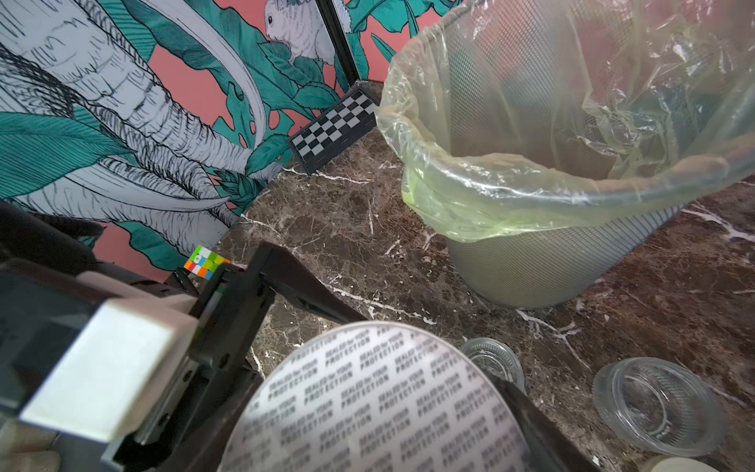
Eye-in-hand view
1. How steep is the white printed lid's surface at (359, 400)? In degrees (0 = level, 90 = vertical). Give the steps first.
Normal (right, down, forward): [-0.02, -0.59, -0.81]
Up: [-0.31, -0.49, -0.81]
Result: 17°
